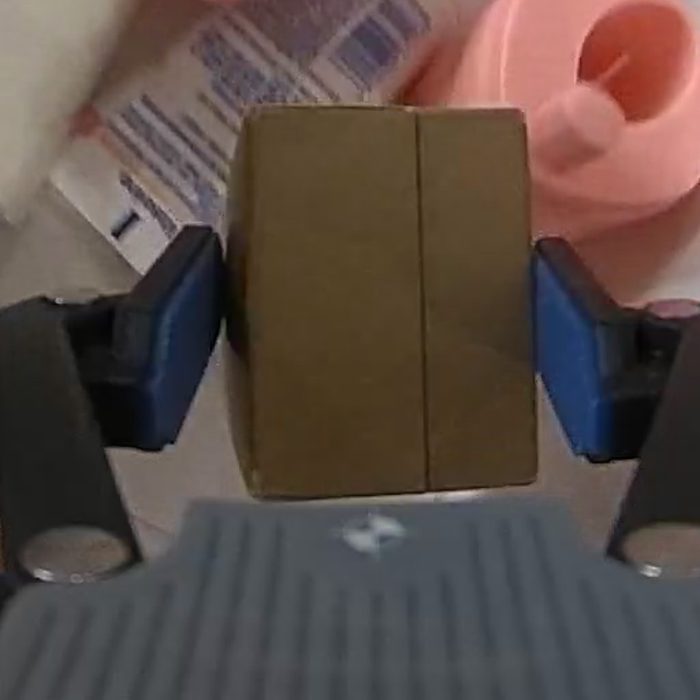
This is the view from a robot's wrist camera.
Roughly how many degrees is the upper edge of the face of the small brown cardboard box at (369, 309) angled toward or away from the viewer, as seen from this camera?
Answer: toward by 2°
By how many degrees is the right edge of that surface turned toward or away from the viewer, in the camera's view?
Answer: away by 5°
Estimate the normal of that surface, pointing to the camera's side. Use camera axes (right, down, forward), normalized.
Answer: [0.07, 0.07, -1.00]
